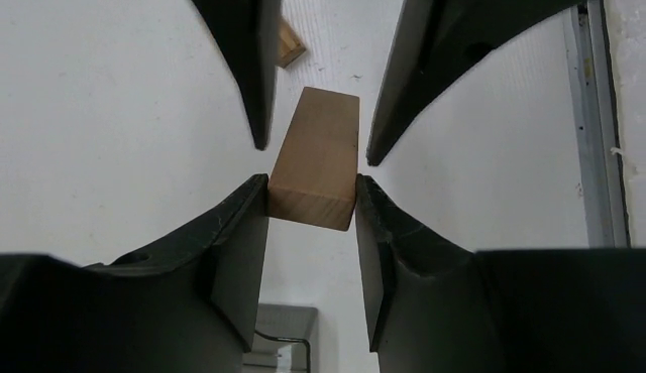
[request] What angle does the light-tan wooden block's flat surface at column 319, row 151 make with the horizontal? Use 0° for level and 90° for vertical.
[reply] 65 degrees
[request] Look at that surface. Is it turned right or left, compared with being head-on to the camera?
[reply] Right
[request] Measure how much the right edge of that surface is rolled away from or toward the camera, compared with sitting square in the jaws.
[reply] Away by 8 degrees
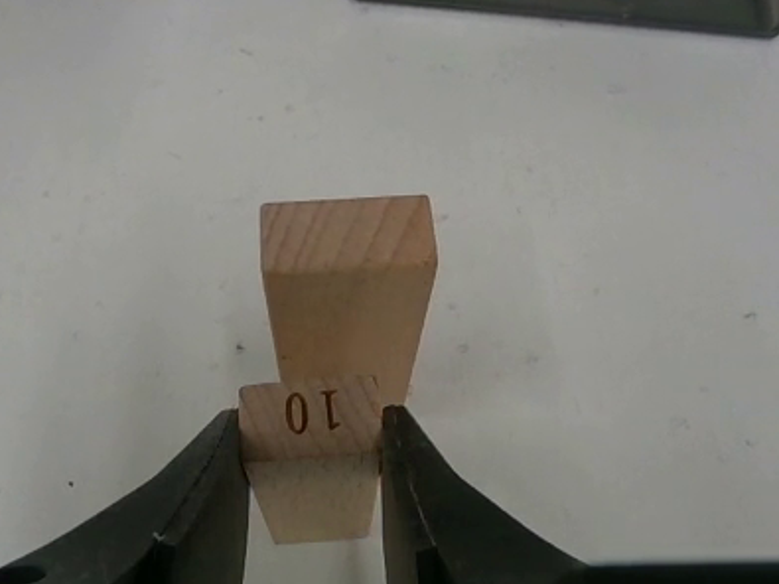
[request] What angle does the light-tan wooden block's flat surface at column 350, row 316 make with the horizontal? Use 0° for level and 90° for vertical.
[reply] 88 degrees
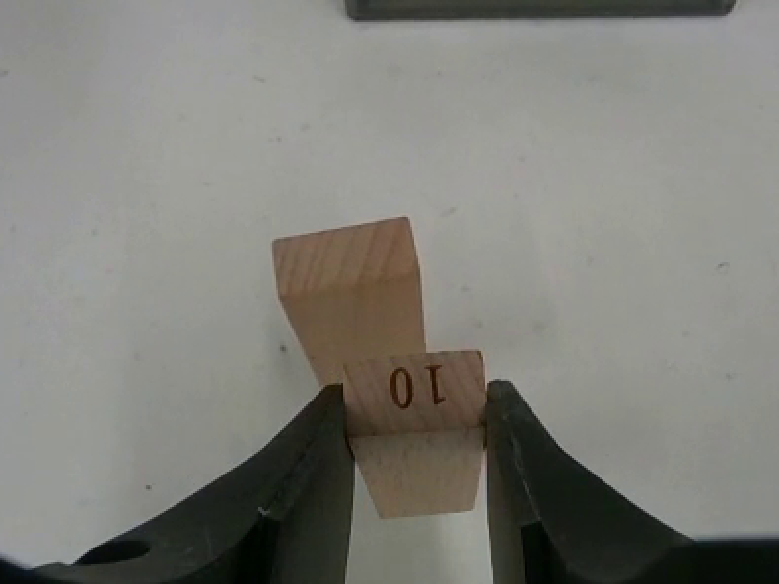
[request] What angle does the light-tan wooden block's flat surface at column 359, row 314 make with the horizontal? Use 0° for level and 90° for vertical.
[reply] 88 degrees
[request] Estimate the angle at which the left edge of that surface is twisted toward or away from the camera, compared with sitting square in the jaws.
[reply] Toward by 11 degrees
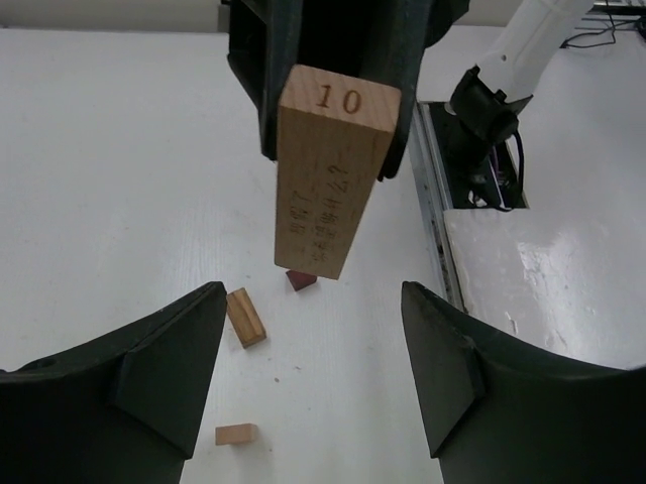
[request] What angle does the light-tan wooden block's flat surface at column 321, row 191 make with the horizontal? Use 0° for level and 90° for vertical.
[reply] 83 degrees
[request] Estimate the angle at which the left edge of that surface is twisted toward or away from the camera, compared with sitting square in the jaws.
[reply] Away by 11 degrees
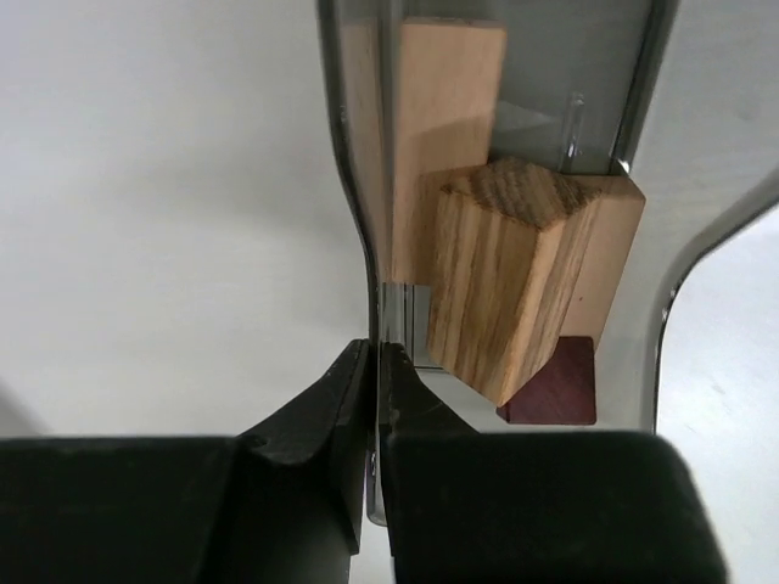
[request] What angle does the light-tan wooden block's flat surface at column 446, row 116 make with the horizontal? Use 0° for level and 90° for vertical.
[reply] 13 degrees
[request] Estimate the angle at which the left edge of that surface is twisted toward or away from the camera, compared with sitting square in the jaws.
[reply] Toward by 1 degree
